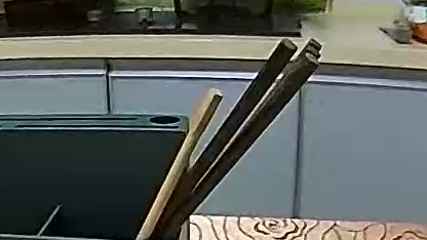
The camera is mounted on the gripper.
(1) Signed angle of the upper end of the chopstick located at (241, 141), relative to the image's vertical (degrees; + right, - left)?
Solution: 40
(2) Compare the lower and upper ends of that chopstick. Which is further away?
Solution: Lower
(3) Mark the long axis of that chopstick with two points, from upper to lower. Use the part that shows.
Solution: (320, 46) and (161, 235)
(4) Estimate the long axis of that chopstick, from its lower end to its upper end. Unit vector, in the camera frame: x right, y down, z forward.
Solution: [0.54, -0.69, -0.48]
